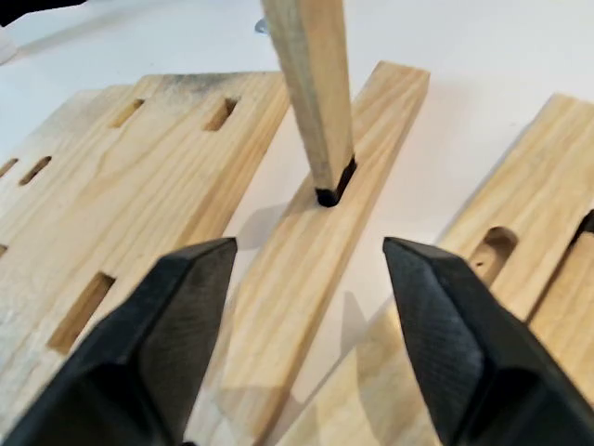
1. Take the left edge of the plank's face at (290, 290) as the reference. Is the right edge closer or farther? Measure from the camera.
closer
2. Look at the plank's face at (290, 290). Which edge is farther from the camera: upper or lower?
upper
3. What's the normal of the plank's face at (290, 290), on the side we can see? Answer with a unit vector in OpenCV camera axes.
(-0.23, -0.54, -0.81)
